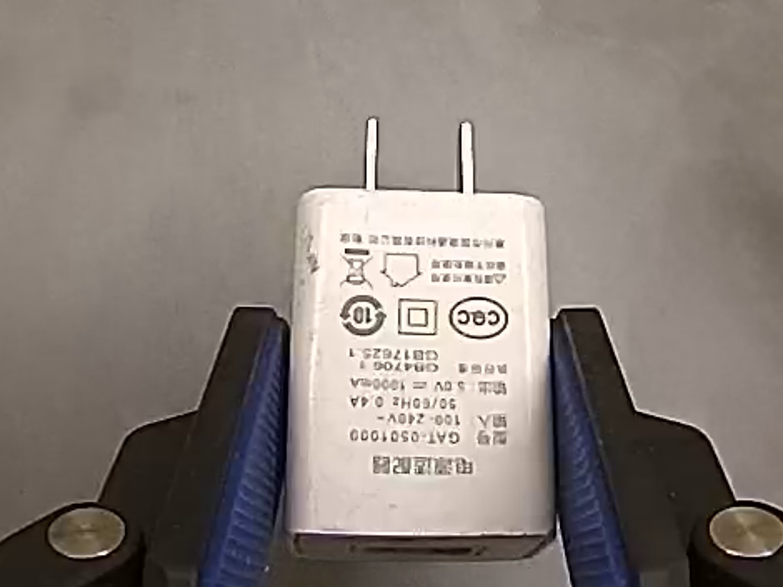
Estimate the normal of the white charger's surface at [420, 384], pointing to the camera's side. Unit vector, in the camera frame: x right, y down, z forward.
(0.12, -0.33, -0.94)

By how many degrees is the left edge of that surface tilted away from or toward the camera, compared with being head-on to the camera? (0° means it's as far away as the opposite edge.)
9° toward.

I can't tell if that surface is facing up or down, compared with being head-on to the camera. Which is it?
Up.

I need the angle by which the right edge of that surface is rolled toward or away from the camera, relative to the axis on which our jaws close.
7° away.

